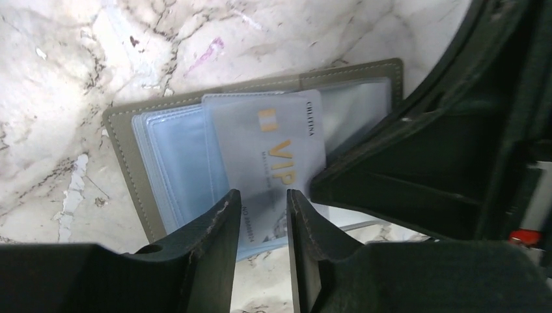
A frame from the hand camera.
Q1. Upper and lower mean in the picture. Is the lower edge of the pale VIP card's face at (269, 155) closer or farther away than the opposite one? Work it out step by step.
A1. Normal (right, down, forward): [0.11, 0.33, -0.94]
Result: Farther away.

